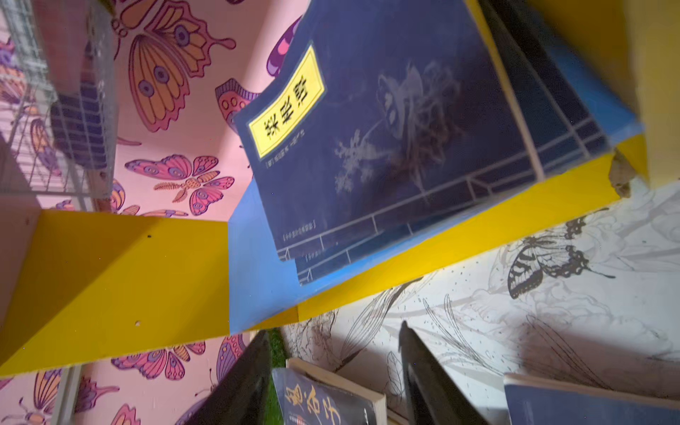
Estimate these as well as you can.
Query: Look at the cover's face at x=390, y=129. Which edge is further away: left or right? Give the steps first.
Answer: Normal (right, down, forward): x=-0.72, y=0.14, z=-0.68
Result: the left edge
